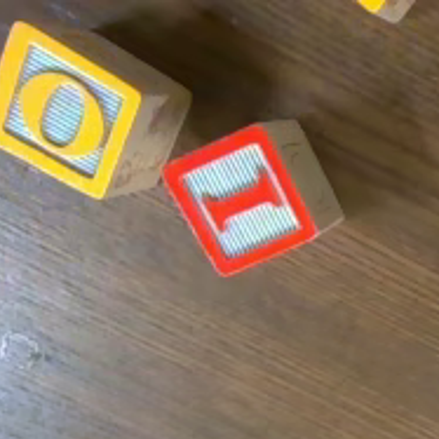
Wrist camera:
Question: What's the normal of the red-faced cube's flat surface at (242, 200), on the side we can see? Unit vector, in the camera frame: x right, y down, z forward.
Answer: (-0.37, 0.17, -0.92)

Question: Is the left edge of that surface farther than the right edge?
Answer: Yes

